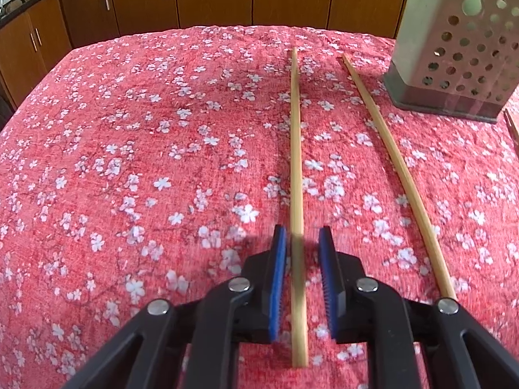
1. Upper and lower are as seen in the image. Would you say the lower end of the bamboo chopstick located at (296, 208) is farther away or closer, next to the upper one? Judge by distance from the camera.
closer
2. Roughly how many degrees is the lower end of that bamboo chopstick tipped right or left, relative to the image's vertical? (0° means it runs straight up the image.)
right by 1°
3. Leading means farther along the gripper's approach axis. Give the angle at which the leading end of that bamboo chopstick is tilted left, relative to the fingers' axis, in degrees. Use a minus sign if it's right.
2
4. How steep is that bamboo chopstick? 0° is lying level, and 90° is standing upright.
0°
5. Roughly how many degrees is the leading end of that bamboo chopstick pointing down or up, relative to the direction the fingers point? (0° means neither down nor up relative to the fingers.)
up by 36°
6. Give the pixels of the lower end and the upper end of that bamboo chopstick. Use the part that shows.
(300, 367) and (294, 47)
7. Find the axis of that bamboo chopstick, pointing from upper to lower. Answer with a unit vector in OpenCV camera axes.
x=-0.07, y=0.84, z=-0.54
